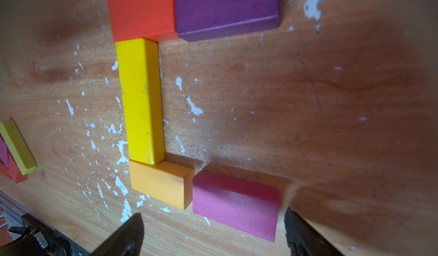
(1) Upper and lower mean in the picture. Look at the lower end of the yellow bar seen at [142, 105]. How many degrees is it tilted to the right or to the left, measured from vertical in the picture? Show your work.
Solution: Ends: lower [147, 165]; upper [137, 37]
Result: To the right by 5 degrees
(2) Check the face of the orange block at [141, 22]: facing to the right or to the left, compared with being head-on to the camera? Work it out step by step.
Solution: Normal (right, down, forward): (-0.38, 0.20, -0.91)
Result: To the left
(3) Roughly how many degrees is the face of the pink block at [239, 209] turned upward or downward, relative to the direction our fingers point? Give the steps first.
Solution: Normal (right, down, forward): (-0.37, 0.16, -0.91)
Fingers: (-0.02, -0.42, 0.91)
Result: Upward by 14 degrees
